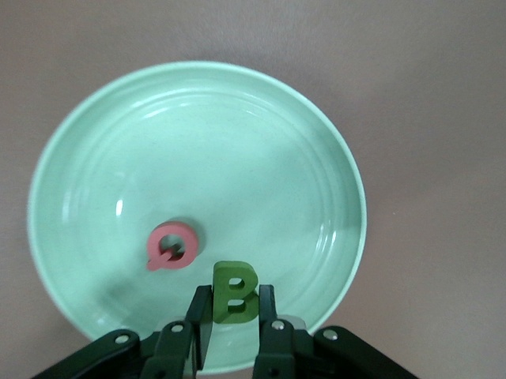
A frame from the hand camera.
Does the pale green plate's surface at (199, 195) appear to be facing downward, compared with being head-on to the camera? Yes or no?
yes
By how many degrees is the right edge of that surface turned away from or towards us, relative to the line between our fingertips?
away by 5°
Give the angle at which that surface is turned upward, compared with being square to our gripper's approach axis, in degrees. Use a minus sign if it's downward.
-8
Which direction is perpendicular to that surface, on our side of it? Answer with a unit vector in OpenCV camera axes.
(0.09, 0.25, -0.96)
